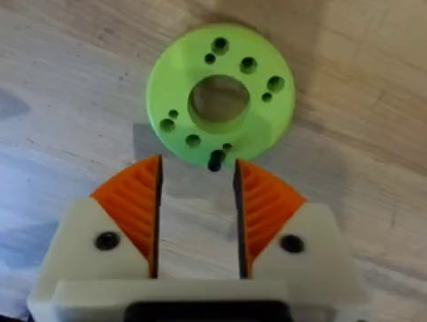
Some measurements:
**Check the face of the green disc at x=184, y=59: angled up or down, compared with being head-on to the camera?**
Down

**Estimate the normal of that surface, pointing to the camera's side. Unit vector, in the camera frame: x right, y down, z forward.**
[-0.01, 0.50, -0.87]

